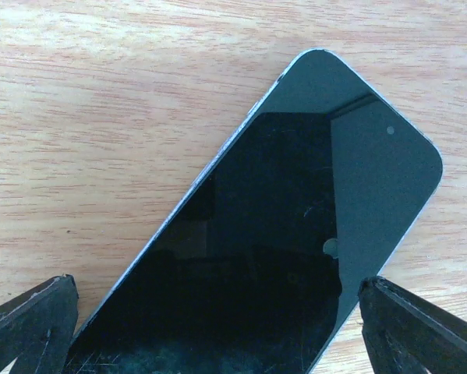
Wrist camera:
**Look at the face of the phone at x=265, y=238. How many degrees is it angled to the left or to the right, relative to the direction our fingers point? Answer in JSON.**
{"direction": "right", "degrees": 10}

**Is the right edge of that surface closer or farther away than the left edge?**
Farther away

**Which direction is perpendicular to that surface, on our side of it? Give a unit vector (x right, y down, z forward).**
x=0.21, y=-0.02, z=-0.98

